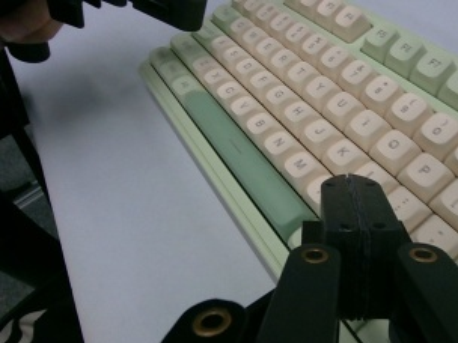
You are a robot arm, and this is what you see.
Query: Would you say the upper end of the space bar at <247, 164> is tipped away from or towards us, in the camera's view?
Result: Away.
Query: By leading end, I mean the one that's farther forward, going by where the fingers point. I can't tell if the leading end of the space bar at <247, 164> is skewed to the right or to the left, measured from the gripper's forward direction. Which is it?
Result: Left.
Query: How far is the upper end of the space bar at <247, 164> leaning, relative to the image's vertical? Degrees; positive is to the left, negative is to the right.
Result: 39
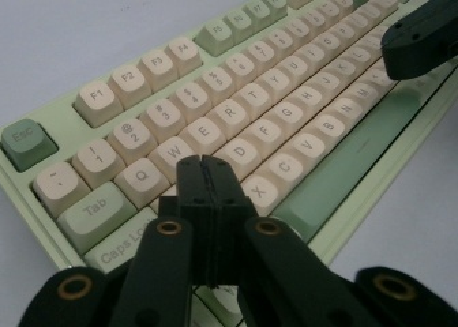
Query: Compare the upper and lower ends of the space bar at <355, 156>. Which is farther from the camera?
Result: Upper.
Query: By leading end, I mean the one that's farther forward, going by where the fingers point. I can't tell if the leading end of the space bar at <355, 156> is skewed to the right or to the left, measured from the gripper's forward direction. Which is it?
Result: Right.
